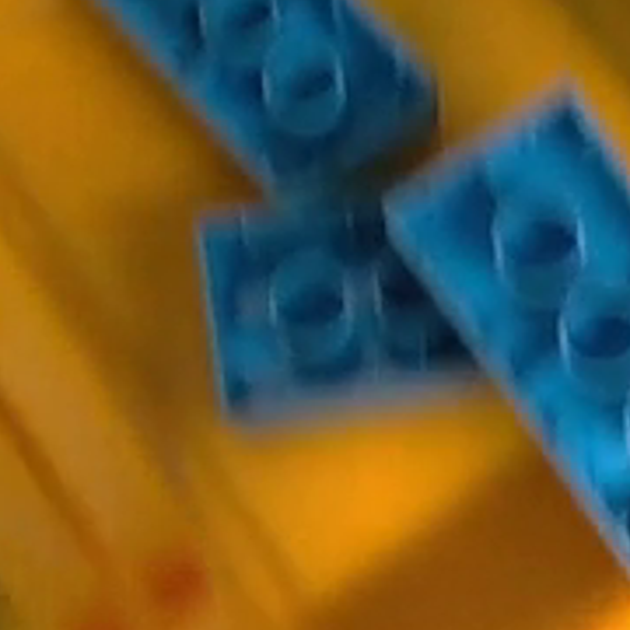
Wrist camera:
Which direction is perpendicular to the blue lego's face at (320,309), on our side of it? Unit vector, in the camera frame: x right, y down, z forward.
x=-0.10, y=-0.23, z=-0.97
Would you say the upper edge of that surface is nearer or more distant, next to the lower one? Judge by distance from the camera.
more distant
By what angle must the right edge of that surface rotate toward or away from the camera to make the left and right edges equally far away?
turn it away from the camera by 5°
